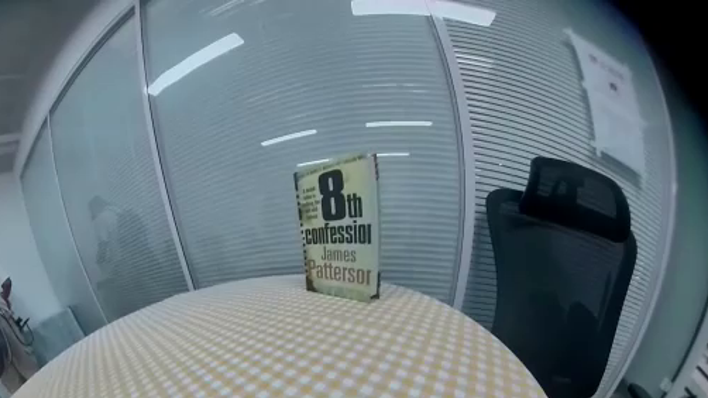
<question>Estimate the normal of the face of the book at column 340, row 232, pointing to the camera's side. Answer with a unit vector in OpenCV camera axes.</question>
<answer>[-0.57, -0.05, -0.82]</answer>
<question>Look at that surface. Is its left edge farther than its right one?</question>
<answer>yep</answer>
